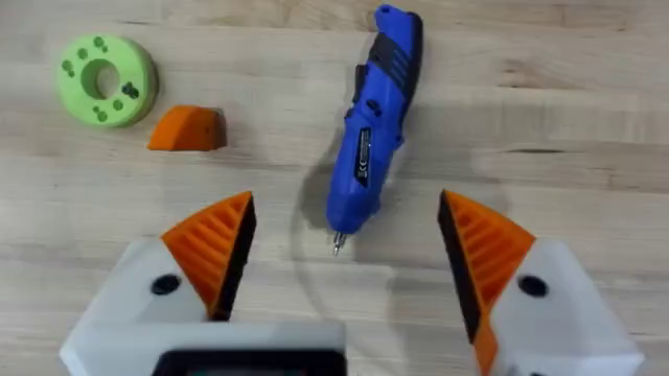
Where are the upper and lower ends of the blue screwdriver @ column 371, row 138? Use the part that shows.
column 410, row 11 and column 334, row 254
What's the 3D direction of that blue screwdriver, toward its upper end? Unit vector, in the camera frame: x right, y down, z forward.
(0.30, -0.95, -0.05)
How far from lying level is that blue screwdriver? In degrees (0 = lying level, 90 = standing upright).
3°
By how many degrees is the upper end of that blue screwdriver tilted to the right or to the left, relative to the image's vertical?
17° right
